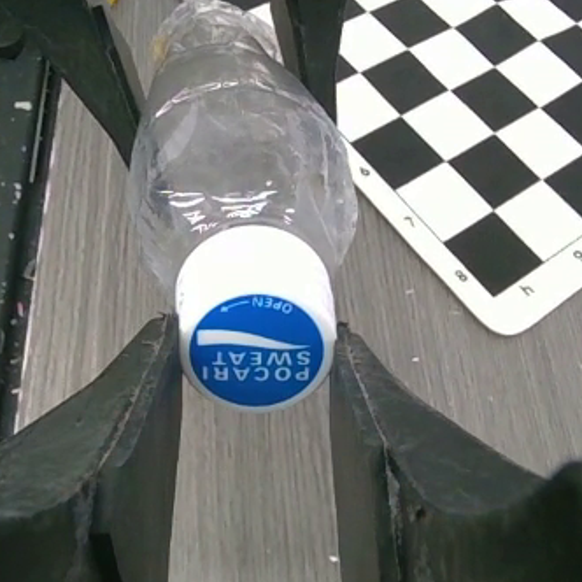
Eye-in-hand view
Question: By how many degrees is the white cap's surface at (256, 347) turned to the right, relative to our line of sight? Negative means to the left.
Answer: 4

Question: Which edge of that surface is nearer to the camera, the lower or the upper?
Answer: the upper edge

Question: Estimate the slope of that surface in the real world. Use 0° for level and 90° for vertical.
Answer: 53 degrees

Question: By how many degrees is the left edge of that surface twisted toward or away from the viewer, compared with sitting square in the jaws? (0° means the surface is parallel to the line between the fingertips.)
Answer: 4 degrees toward the viewer

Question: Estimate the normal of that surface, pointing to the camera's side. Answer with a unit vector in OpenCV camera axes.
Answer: [0.10, 0.42, -0.90]

